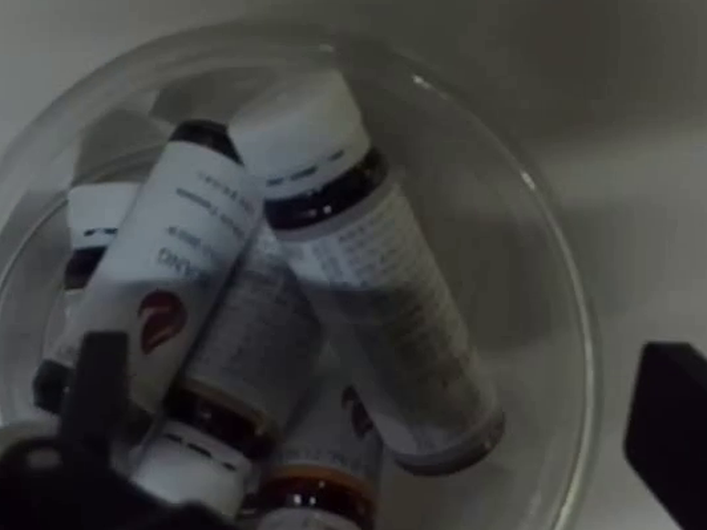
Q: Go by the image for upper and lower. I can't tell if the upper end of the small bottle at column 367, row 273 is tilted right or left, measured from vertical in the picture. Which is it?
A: Left.
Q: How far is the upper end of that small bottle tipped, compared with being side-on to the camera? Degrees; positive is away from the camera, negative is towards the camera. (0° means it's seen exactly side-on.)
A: -21
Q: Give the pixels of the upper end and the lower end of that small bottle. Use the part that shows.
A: column 274, row 85 and column 463, row 468
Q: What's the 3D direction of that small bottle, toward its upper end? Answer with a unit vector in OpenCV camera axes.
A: (-0.42, -0.85, -0.32)
